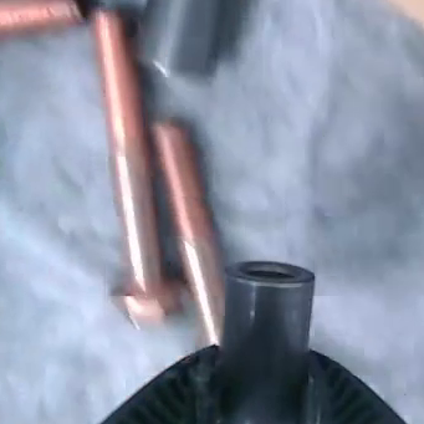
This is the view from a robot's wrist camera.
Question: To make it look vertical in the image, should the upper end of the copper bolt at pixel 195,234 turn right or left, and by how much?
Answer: turn it right by 13 deg

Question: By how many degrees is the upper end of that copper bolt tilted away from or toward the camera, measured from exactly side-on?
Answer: toward by 13 deg

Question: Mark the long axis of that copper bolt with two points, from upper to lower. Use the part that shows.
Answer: 169,120 and 219,343

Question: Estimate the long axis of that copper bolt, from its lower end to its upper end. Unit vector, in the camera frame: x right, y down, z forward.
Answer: [-0.19, -0.97, -0.18]

